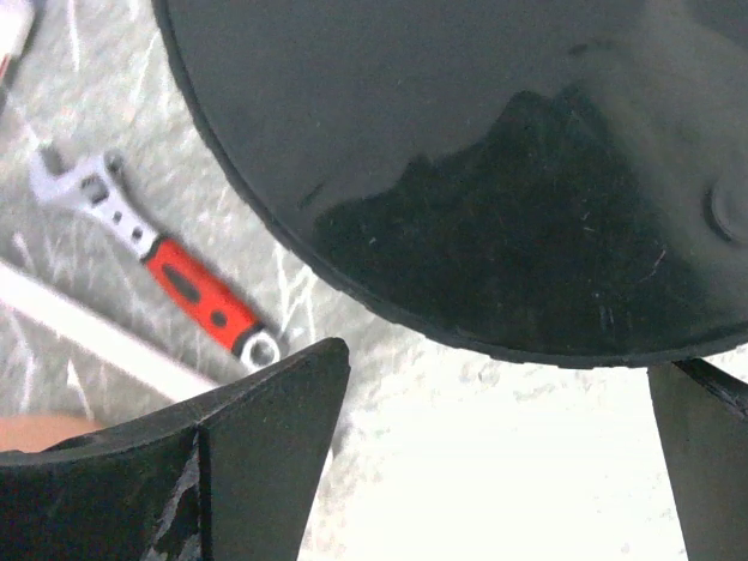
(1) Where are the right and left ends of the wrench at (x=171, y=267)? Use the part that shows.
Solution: (x=272, y=365) and (x=45, y=145)
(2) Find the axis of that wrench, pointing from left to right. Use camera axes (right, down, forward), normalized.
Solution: (0.69, 0.66, -0.28)
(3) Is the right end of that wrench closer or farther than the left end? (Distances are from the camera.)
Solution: Closer.
